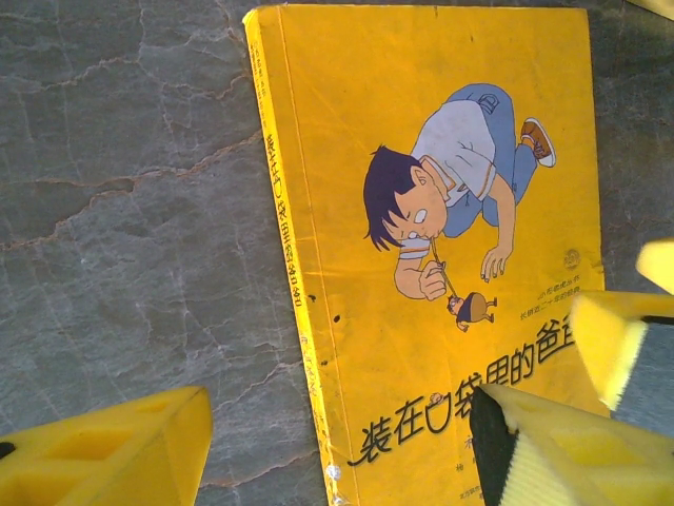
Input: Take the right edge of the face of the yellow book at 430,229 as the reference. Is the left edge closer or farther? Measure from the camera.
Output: Closer
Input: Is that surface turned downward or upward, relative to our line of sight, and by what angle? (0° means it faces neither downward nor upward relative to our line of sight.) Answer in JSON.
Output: {"direction": "down", "degrees": 1}
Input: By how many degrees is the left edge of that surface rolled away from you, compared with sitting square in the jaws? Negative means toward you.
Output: -23
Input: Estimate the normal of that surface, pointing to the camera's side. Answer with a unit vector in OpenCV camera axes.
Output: (0.38, 0.06, -0.92)
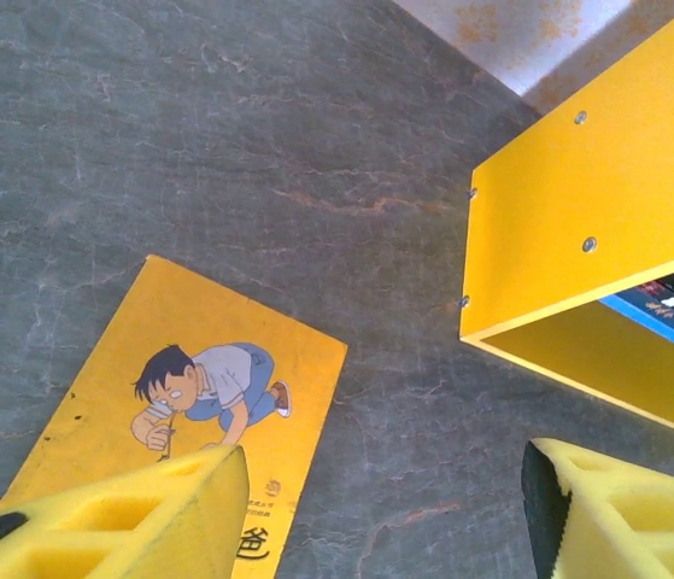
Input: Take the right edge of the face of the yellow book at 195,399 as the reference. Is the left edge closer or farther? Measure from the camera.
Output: Closer
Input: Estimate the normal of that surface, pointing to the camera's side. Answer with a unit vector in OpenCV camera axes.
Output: (0.42, -0.33, -0.84)
